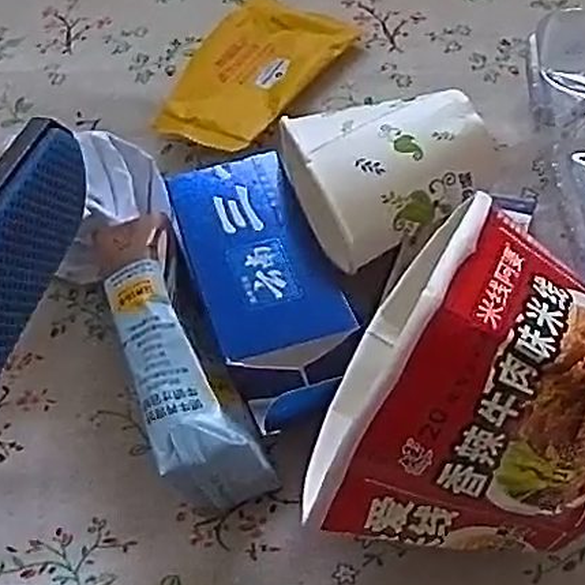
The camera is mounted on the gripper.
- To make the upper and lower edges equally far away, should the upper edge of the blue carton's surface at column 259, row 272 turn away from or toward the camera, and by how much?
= turn it 35 deg toward the camera
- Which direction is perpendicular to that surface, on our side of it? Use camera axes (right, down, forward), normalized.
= (-0.04, -0.56, -0.83)
